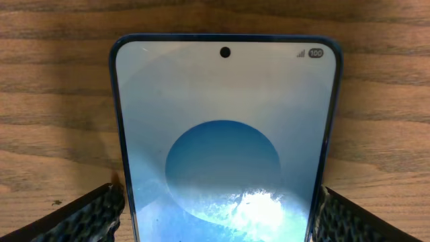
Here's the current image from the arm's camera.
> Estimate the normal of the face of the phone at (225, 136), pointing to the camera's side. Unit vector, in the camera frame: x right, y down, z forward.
x=-0.01, y=0.31, z=-0.95
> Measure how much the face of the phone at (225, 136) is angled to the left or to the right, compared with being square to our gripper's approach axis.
0 degrees
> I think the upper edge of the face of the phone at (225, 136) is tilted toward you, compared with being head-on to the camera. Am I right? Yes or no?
Yes
